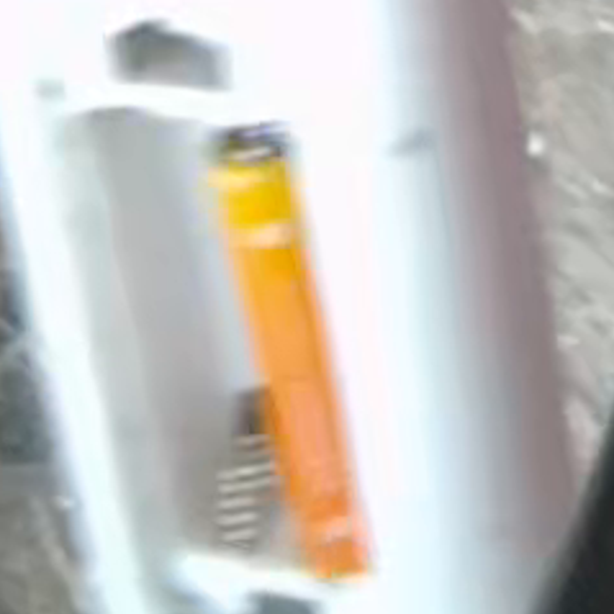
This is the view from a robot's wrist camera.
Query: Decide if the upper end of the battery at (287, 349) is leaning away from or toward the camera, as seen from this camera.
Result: toward
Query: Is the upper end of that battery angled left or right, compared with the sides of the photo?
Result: left
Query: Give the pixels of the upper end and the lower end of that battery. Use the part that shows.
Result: (241, 129) and (338, 587)
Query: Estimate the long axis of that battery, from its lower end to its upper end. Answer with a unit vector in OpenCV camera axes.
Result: [-0.21, -0.72, -0.67]
